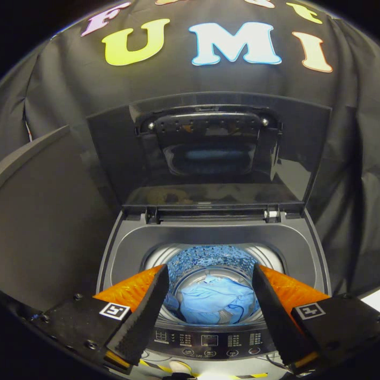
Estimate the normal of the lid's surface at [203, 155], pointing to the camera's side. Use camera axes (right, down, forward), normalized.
x=-0.10, y=0.61, z=-0.79
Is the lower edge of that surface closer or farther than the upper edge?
farther
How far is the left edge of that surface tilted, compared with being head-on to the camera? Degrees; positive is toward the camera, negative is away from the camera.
-3
